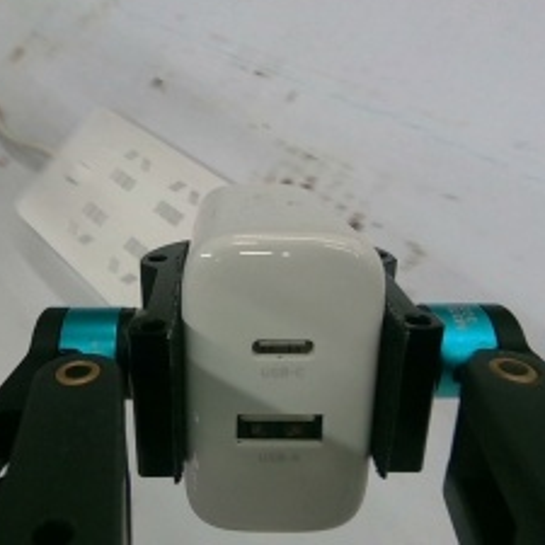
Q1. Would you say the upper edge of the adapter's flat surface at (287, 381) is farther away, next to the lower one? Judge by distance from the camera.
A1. no

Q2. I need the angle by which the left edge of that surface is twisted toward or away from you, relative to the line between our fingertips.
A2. 1 degree away

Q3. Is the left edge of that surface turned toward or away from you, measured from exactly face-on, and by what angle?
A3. 8 degrees toward

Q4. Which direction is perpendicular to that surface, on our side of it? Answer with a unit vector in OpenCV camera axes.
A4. [0.10, 0.27, -0.96]

